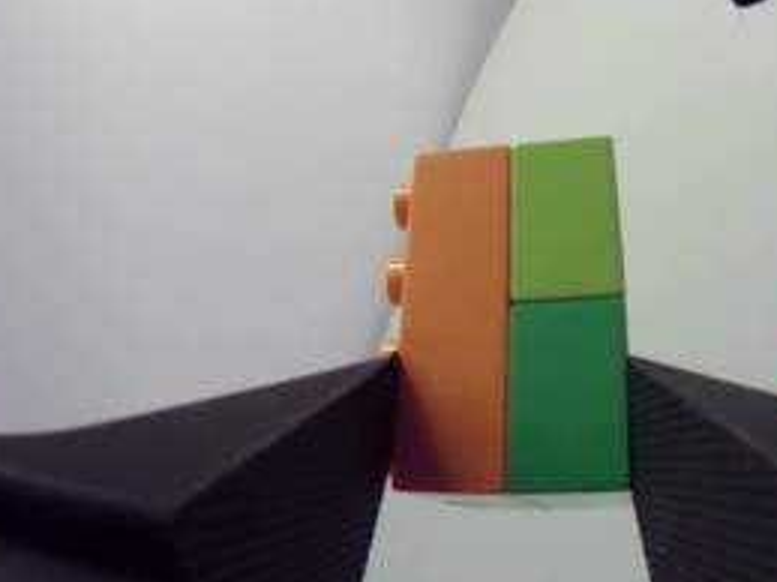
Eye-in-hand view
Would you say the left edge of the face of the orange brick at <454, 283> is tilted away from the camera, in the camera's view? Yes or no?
Yes

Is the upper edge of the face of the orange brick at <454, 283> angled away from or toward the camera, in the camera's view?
Away from the camera

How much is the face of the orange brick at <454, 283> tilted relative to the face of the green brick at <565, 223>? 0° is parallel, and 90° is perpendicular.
0 deg

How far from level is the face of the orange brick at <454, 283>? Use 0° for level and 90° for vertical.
50 deg

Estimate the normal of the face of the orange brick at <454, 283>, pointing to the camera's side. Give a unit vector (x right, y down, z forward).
[-0.32, -0.28, -0.91]

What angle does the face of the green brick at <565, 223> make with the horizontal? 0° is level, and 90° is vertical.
50 deg

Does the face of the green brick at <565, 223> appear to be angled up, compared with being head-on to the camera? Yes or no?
Yes

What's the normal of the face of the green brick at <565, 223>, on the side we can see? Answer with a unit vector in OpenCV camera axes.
[-0.32, -0.27, -0.91]

